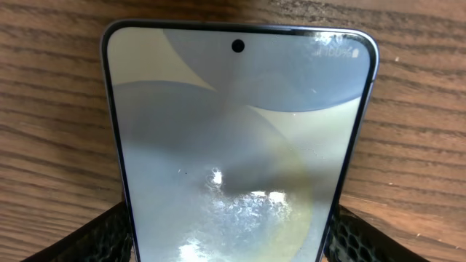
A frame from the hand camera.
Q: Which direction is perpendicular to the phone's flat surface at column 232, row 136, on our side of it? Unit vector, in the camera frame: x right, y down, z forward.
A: (-0.03, 0.43, -0.90)
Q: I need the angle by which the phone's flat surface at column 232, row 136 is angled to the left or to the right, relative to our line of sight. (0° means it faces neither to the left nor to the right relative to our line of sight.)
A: left by 2°
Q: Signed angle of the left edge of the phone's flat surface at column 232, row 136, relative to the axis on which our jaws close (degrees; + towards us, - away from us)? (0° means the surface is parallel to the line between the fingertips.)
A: -1
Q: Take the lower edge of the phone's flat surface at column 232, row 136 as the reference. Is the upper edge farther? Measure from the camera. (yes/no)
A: no
